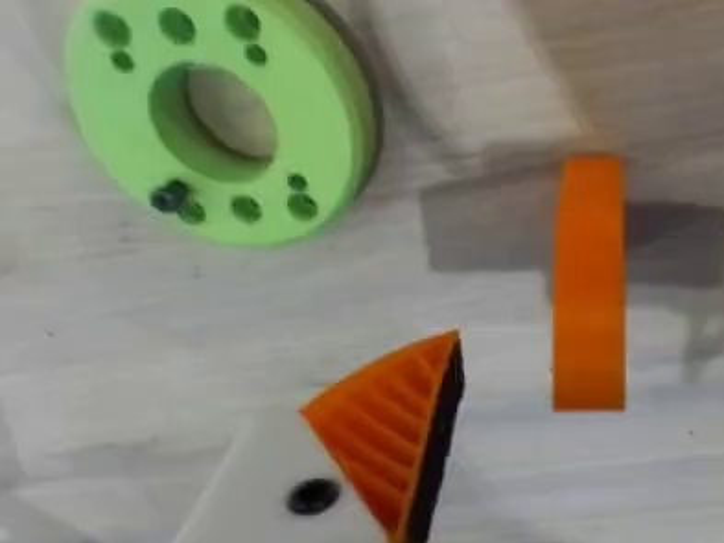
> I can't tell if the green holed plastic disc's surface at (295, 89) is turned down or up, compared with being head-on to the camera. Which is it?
Down.
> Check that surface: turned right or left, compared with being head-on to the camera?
Left.
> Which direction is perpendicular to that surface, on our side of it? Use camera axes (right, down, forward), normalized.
(-0.29, 0.50, -0.81)
